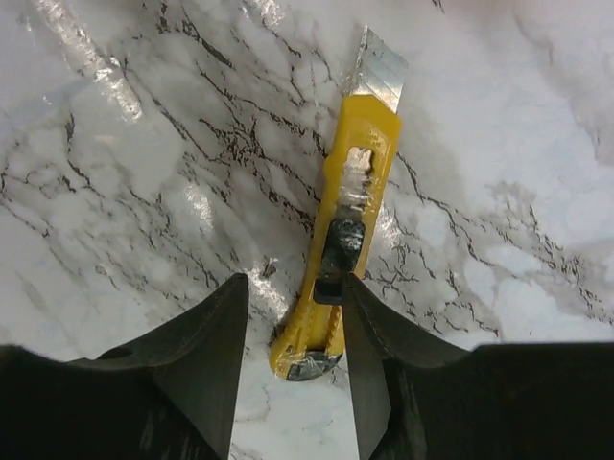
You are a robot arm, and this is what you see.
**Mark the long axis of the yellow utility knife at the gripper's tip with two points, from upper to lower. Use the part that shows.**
(396,34) and (298,382)

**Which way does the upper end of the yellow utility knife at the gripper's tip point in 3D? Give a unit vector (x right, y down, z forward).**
[0.23, -0.92, -0.33]

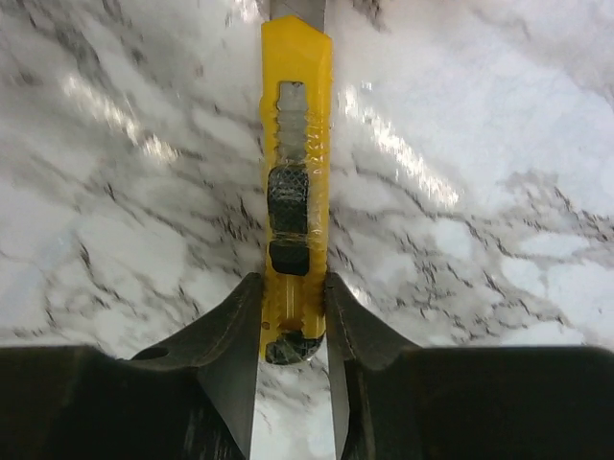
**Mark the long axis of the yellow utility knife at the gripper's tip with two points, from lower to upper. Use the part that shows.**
(294,363) and (297,15)

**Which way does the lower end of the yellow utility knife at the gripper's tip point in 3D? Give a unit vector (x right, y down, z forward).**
[-0.02, 0.95, 0.30]

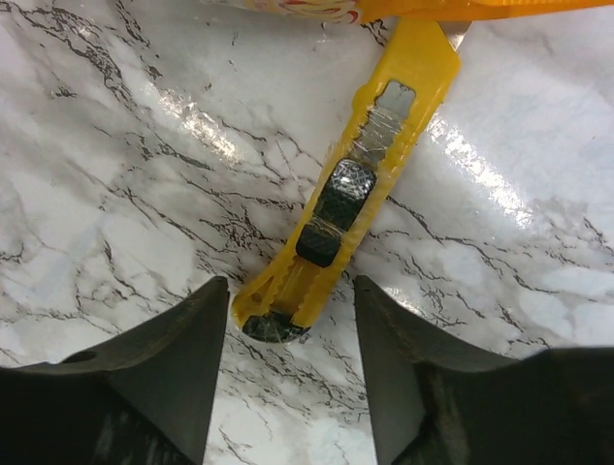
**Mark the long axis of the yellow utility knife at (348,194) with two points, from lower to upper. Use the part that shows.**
(266,345) and (440,22)

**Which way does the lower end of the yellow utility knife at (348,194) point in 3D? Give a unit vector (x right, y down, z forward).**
[-0.43, 0.83, 0.37]

